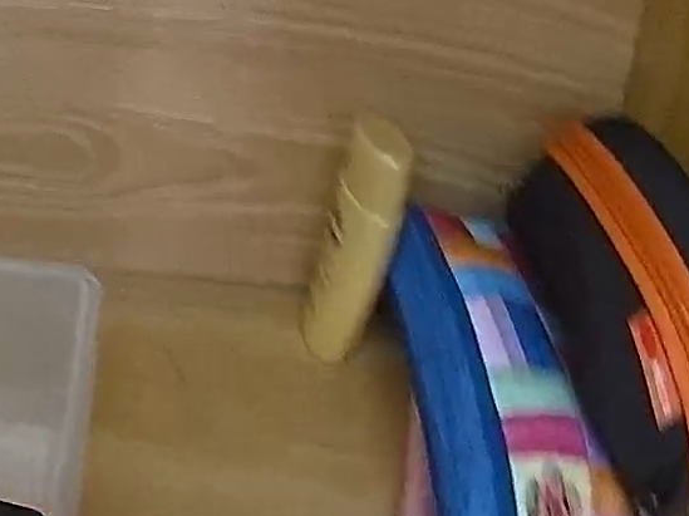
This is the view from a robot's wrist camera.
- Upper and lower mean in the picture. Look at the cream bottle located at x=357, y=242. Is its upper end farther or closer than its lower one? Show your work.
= Ends: upper x=384, y=119; lower x=321, y=363
Axis, lower to upper (right, down, forward): x=0.24, y=-0.82, z=-0.52
Result: closer
